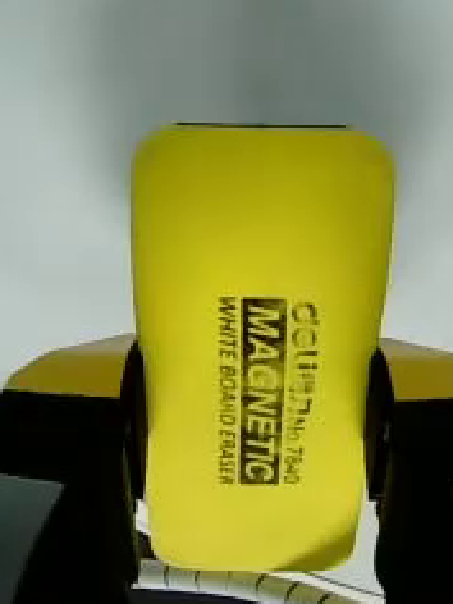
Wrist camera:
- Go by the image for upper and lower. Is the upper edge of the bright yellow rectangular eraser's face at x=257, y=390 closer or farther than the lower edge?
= closer
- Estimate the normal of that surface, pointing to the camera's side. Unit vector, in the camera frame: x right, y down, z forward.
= (-0.03, 0.35, -0.94)
